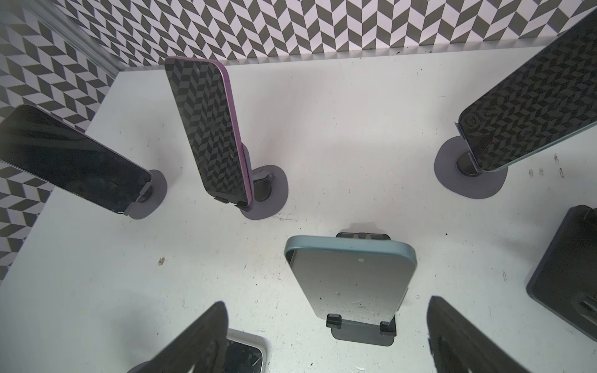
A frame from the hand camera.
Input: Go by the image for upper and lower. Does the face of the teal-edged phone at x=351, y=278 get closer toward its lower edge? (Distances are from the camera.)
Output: no
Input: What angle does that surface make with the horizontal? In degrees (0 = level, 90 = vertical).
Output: 69 deg
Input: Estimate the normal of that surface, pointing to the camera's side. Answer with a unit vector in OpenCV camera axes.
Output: x=-0.19, y=0.73, z=-0.65
